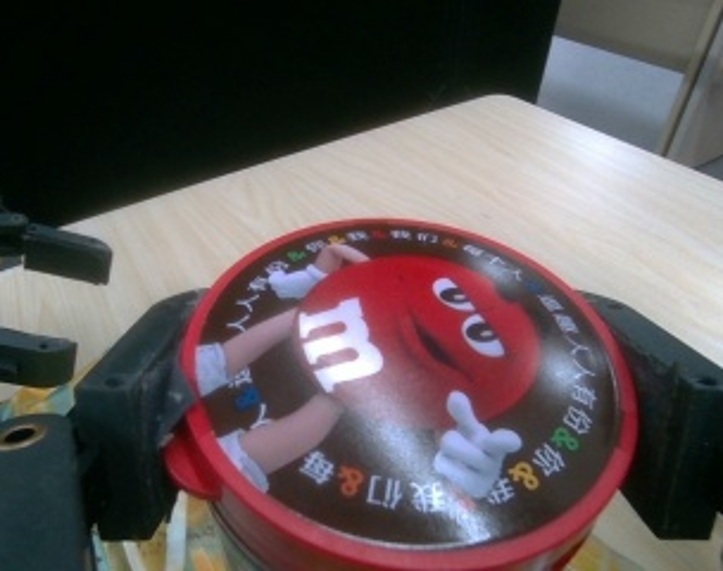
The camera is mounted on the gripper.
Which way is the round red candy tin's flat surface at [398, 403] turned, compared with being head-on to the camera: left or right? Right.
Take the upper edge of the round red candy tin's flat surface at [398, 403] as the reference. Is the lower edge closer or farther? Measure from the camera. Closer.
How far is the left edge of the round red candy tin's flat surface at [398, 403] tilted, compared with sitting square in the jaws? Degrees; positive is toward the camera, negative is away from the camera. 2
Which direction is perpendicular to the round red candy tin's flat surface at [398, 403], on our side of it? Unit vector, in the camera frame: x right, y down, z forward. (0.08, -0.72, -0.69)
